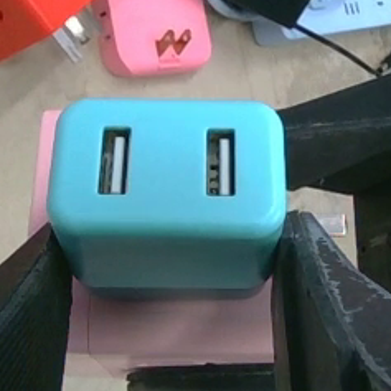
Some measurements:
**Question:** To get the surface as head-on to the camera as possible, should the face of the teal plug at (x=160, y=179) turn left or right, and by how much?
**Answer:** turn it right by 5 deg

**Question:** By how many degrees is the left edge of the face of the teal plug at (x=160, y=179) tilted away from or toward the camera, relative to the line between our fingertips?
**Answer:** away from the camera by 1 deg

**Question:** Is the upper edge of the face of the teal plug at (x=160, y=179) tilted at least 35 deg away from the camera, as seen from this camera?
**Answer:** no

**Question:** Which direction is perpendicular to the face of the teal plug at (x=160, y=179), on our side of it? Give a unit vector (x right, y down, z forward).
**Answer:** (-0.04, -0.29, -0.96)

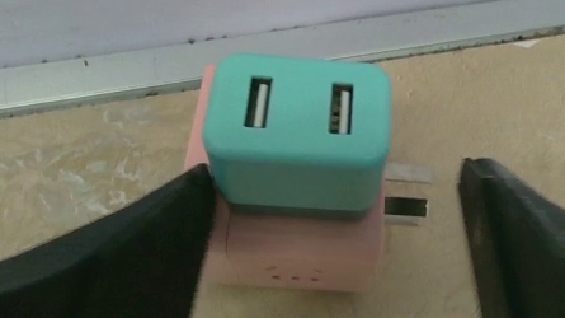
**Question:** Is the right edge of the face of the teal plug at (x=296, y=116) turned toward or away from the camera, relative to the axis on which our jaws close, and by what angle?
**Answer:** away from the camera by 11 deg

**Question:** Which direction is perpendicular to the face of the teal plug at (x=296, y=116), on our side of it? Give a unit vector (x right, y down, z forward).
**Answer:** (0.05, -0.34, -0.94)

